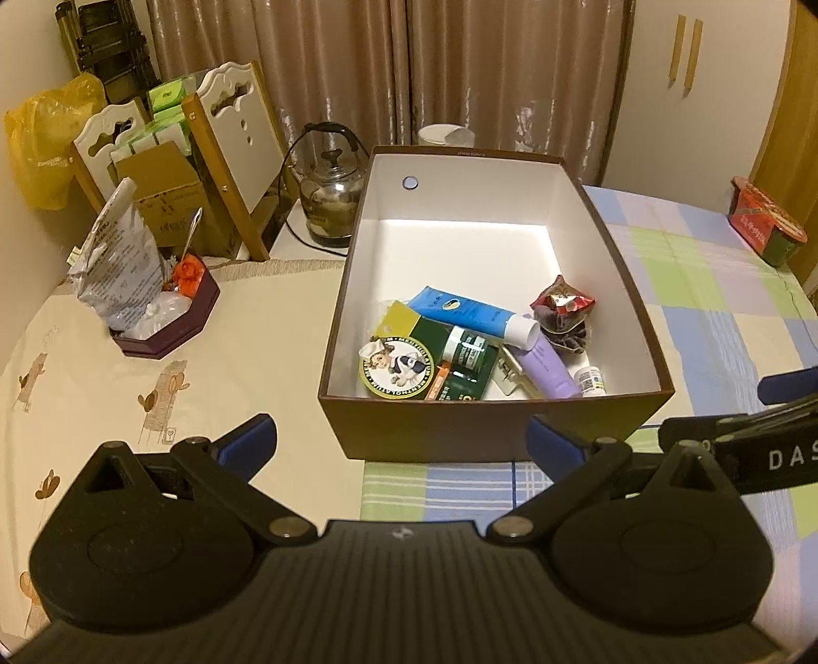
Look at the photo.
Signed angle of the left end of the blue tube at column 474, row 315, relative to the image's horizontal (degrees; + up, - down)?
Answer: 19
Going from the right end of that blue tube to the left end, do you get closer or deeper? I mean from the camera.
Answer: Deeper.
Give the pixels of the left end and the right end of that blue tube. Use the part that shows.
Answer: column 411, row 294 and column 537, row 337
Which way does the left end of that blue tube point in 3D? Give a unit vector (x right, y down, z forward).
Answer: [-0.67, -0.29, 0.68]
